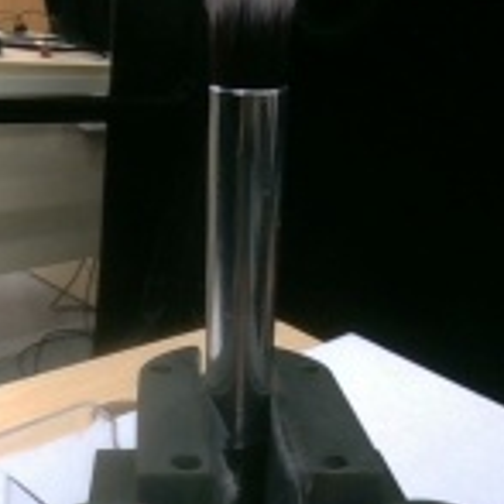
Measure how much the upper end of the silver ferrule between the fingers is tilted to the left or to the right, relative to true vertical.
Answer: To the left by 11°
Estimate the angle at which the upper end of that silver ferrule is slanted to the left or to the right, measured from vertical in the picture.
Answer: To the right by 2°
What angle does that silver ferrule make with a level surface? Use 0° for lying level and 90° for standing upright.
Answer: 75°
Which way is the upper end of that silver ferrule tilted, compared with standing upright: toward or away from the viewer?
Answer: Away from the viewer
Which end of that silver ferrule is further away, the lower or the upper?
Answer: The lower end
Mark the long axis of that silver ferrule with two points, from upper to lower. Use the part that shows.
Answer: (248, 87) and (234, 446)
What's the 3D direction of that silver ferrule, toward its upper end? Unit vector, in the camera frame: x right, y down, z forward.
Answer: x=0.03, y=-0.98, z=-0.17
